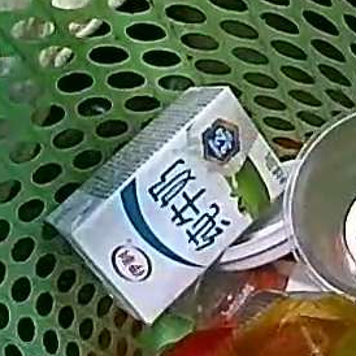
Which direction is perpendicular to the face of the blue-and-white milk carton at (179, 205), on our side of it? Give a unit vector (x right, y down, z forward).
[0.39, 0.09, -0.92]
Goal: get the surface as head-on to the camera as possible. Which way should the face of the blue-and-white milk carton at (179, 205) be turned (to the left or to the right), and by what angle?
turn it 23 degrees to the left
